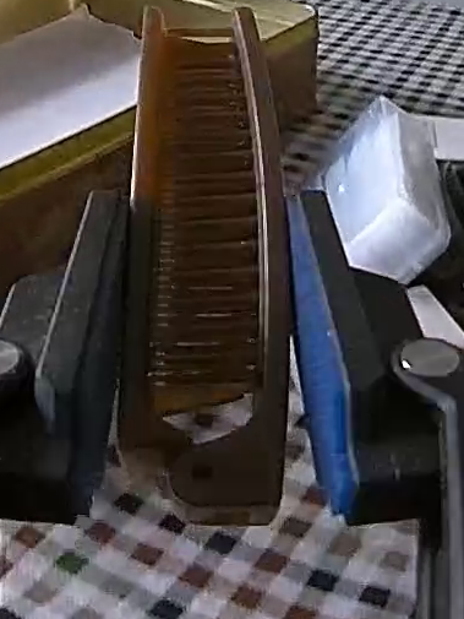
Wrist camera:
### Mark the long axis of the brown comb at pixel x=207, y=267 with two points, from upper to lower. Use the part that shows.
x=203, y=7 and x=211, y=524

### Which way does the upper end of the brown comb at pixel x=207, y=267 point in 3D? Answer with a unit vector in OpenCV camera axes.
x=-0.03, y=-0.93, z=0.38

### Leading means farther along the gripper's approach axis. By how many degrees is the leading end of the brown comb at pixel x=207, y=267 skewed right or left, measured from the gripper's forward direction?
1° left.

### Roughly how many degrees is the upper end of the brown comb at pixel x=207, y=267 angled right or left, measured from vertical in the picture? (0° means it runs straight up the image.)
1° left.

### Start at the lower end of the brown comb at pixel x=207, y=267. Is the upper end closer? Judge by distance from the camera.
Nope.

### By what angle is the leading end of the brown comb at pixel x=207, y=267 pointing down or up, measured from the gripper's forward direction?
31° up.

